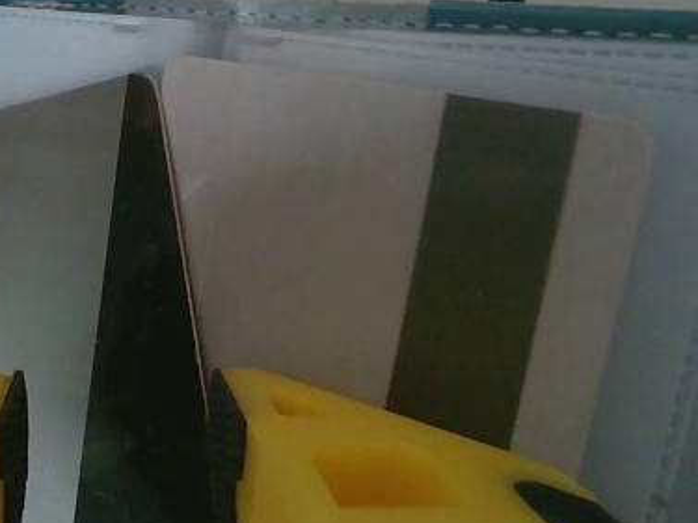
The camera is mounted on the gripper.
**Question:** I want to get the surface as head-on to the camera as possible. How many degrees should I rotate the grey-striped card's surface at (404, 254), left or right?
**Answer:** Turn it 8° right

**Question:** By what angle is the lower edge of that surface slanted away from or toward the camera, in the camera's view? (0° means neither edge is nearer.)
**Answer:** 10° away

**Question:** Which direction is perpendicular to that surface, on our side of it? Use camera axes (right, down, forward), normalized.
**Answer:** [-0.20, 0.18, -0.96]

